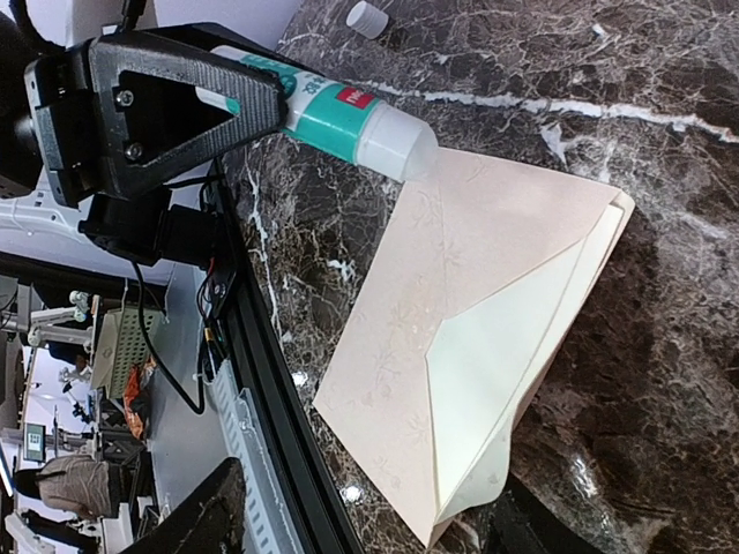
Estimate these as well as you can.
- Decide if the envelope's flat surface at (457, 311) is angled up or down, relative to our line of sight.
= Up.
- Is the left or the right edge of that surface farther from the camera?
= Left.
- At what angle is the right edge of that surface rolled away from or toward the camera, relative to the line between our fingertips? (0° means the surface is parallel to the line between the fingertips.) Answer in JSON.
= {"direction": "toward", "degrees": 52}
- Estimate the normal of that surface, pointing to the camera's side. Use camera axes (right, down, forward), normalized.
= x=-0.77, y=-0.20, z=-0.60
